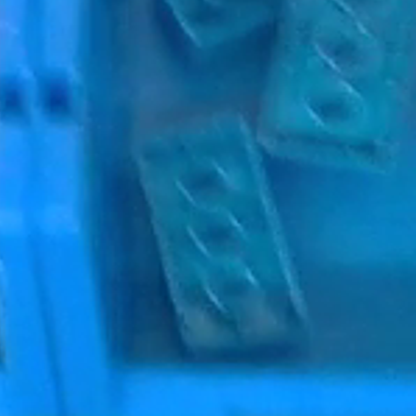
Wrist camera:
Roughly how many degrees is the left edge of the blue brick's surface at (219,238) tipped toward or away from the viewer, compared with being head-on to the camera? 4 deg toward the viewer
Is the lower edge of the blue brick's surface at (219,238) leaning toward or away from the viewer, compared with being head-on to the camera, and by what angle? 15 deg toward the viewer
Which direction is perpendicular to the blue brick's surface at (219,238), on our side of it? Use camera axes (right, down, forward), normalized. [0.05, -0.29, -0.96]
